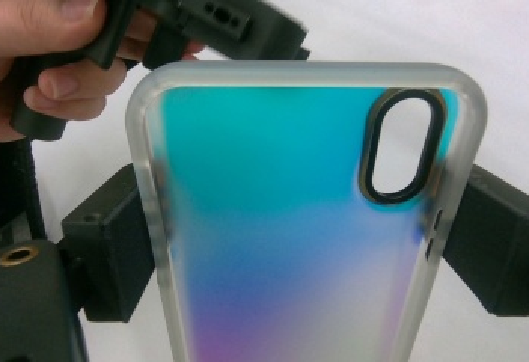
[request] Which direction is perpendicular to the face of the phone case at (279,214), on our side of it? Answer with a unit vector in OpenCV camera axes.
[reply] x=-0.05, y=0.42, z=-0.91
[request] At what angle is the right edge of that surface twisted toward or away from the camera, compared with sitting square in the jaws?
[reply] 2° toward
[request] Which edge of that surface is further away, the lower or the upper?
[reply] lower
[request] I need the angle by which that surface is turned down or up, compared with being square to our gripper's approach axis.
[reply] 7° down
